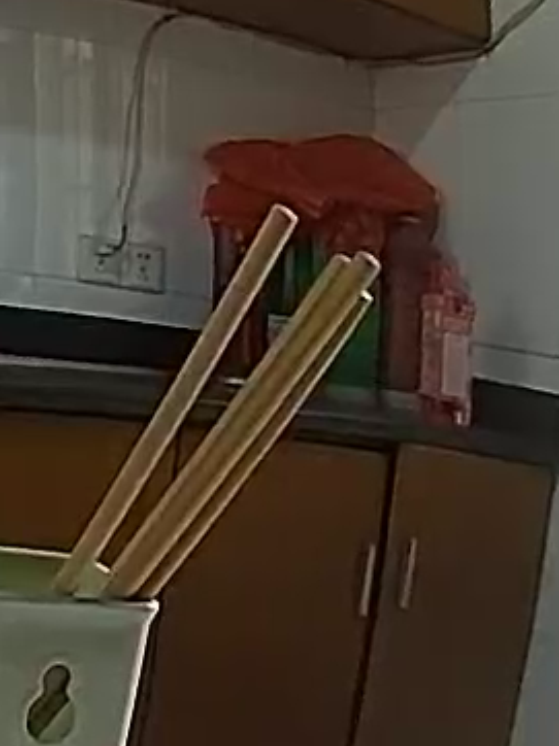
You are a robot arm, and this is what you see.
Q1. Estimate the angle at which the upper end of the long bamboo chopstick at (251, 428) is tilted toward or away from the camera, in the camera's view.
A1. Toward by 8°

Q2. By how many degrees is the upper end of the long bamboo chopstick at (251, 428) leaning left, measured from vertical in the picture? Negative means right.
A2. -35

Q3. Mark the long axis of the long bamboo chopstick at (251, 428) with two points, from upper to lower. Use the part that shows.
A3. (368, 253) and (126, 601)

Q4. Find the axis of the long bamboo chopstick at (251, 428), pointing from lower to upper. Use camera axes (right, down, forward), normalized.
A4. x=0.59, y=-0.80, z=-0.08

